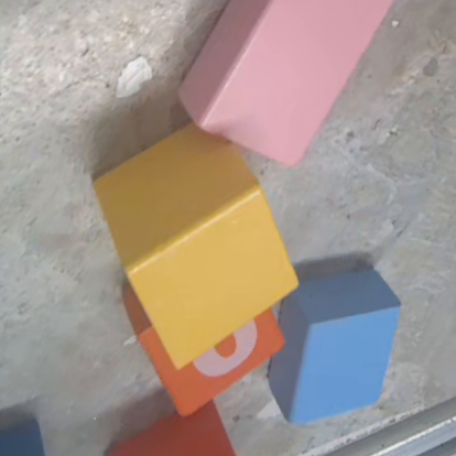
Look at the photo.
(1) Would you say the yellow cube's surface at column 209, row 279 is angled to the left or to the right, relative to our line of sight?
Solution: right
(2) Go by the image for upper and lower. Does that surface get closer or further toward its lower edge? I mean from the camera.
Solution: further
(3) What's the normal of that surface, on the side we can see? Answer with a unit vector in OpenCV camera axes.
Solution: (0.35, 0.56, -0.75)
